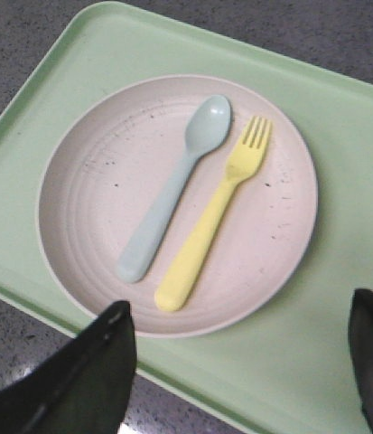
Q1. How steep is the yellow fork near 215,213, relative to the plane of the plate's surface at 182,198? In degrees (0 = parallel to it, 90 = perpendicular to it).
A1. 3 deg

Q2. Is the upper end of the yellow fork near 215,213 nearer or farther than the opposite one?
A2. farther

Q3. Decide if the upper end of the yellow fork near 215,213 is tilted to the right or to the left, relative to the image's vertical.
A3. right

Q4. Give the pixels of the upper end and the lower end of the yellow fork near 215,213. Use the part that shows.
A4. 266,119 and 162,309

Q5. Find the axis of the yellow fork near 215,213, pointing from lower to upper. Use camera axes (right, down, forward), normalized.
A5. x=0.48, y=-0.84, z=0.27

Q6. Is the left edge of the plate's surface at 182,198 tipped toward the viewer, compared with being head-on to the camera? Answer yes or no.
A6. no

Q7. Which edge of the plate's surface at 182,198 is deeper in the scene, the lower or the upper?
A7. upper

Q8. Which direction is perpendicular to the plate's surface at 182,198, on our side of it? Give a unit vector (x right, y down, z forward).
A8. x=-0.18, y=-0.34, z=-0.92

